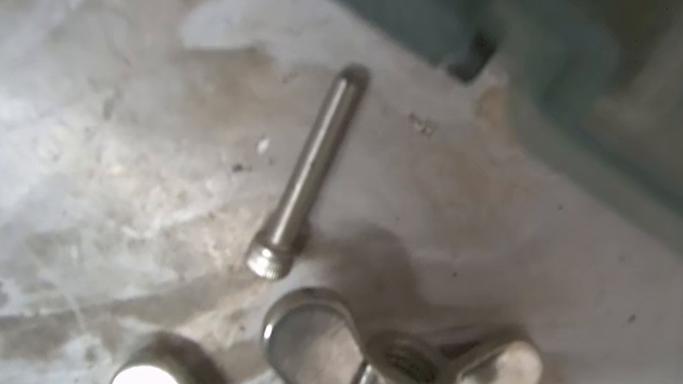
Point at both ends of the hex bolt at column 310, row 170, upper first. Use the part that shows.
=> column 358, row 65 and column 261, row 277
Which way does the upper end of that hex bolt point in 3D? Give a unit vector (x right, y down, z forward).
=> [0.42, -0.82, -0.38]
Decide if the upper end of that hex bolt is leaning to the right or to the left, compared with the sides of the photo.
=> right
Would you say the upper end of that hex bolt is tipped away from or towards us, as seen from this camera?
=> towards
